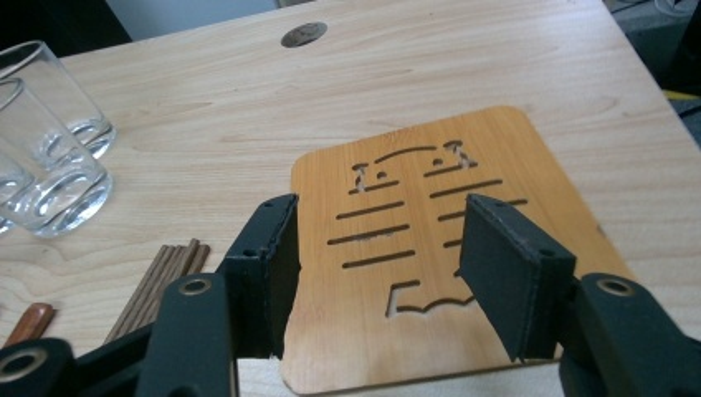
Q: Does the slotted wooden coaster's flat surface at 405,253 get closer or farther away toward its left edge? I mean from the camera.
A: Farther away
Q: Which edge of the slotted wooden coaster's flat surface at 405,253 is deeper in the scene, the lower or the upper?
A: Upper
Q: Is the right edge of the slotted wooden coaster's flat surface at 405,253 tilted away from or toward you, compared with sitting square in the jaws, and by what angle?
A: Toward by 15°
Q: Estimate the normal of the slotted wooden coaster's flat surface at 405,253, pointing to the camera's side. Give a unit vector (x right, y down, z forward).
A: [-0.25, -0.62, -0.74]
